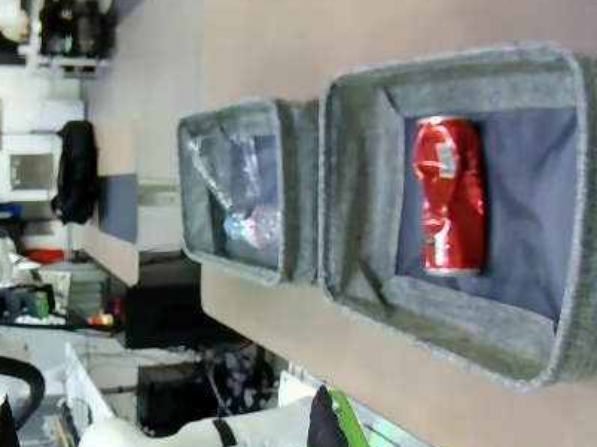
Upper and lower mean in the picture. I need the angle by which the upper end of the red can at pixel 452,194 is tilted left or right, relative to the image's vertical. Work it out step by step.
Ends: upper 441,115; lower 459,274
Result: 7 deg left

